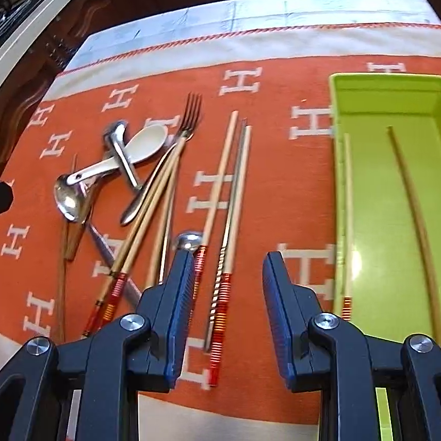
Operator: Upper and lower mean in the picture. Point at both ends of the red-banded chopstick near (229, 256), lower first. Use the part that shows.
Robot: (210, 386) and (246, 125)
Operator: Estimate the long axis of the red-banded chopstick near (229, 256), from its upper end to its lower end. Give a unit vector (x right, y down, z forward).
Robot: x=-0.14, y=0.91, z=-0.39
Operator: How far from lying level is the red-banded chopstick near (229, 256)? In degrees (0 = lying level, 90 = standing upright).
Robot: 0°
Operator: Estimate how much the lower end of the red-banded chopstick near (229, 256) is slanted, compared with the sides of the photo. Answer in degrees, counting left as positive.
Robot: 8
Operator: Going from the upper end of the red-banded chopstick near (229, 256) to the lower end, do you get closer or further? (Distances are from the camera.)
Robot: closer
